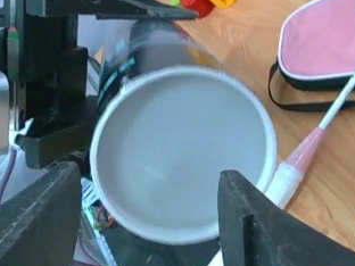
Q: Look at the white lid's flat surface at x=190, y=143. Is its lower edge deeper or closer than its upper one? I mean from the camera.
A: Deeper.
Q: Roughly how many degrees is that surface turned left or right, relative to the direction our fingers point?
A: 7 degrees left.
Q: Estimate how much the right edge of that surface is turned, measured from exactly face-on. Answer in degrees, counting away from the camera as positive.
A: -4
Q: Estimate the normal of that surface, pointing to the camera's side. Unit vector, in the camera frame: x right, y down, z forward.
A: [-0.09, 0.29, -0.95]
